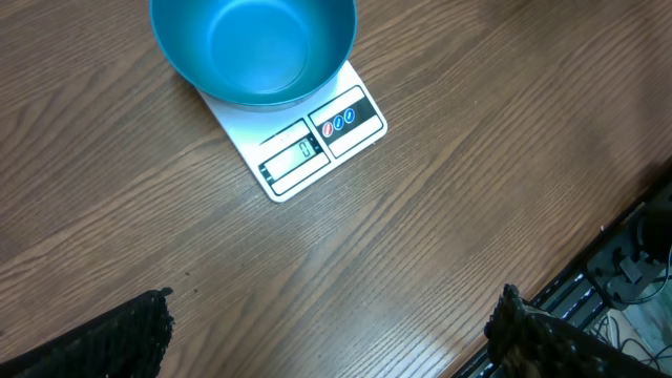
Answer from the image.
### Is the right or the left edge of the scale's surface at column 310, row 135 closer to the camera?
the left edge

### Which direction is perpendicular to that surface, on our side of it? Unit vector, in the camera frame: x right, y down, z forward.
x=0.22, y=-0.03, z=-0.98

